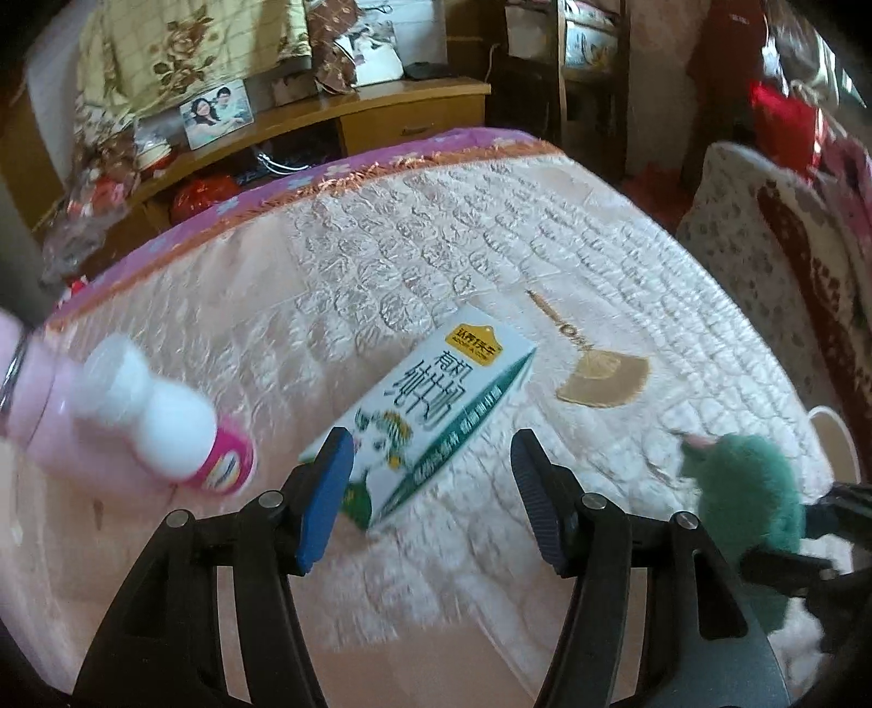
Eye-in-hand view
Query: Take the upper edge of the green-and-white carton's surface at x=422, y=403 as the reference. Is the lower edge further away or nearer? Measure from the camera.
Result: Nearer.
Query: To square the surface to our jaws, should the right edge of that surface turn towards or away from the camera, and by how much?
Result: Turn it 5 degrees away from the camera.
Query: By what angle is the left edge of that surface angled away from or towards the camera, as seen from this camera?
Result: 6 degrees away.
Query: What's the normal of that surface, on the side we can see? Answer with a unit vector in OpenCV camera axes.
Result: (-0.06, -0.56, -0.83)
